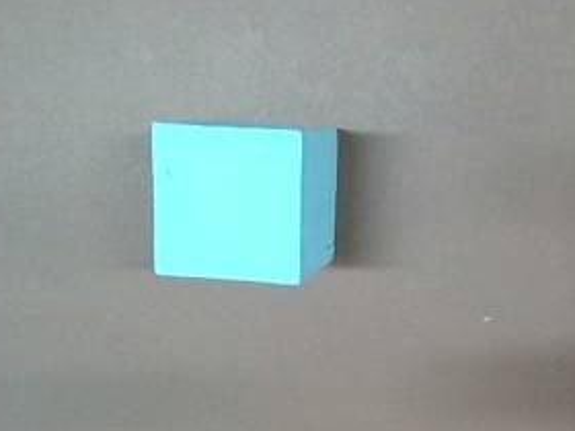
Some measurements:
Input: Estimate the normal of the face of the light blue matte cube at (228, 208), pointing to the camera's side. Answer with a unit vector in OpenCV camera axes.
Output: (-0.29, 0.10, -0.95)
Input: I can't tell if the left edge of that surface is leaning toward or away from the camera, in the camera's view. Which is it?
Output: Away
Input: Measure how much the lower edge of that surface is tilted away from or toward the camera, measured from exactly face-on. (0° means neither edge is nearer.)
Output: 6 deg away
